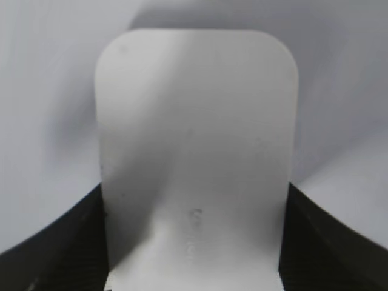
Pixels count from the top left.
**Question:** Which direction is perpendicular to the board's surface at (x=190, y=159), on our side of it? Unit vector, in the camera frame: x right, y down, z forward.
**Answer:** [0.01, 0.28, -0.96]

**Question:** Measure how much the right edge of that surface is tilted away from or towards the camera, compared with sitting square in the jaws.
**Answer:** 1° towards.

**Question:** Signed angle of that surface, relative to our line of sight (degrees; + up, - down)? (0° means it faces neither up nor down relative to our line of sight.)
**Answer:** -19

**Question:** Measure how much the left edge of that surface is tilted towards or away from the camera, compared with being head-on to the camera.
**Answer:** 0°.

